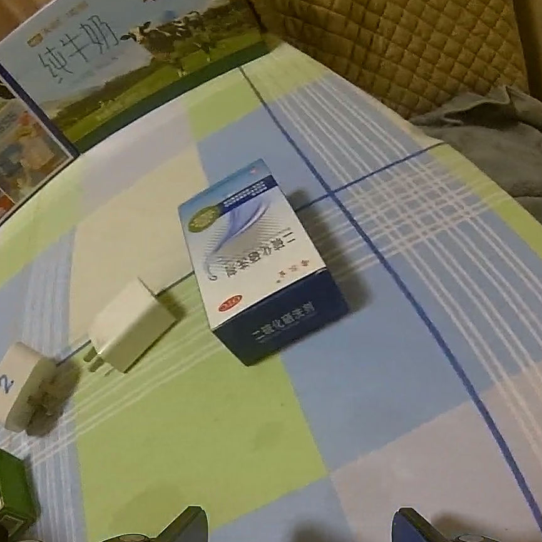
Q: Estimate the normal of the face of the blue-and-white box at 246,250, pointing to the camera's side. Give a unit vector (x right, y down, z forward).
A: (-0.40, -0.61, -0.69)
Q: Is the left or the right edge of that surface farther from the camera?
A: the left edge
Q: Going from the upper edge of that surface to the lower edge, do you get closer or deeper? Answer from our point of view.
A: closer
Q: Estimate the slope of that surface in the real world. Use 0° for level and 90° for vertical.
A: 1 degree
